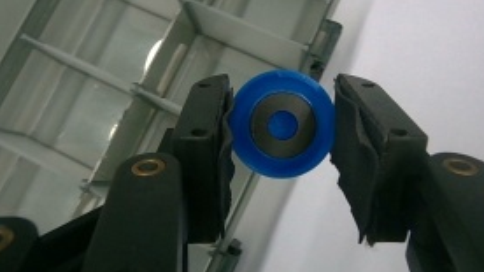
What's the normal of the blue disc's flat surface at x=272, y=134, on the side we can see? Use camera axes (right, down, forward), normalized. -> (-0.04, 0.12, -0.99)
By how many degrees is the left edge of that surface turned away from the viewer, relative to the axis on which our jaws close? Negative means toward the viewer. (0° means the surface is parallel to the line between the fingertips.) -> 0
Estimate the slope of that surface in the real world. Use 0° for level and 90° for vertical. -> 15 deg.
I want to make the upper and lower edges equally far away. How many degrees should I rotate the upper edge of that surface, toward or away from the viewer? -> Turn it away from the viewer by 7 deg.
